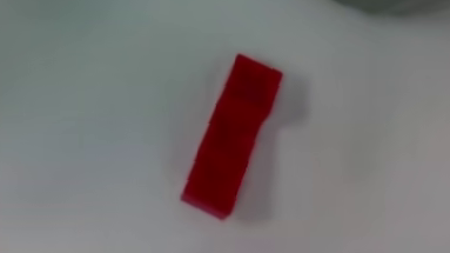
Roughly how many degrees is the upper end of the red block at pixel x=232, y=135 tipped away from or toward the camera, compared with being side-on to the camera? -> 9 degrees away from the camera
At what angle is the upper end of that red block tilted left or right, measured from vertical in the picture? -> 23 degrees right
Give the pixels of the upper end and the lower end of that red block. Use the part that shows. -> x=263, y=63 and x=200, y=209
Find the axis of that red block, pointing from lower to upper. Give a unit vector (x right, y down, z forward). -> [0.41, -0.90, 0.17]
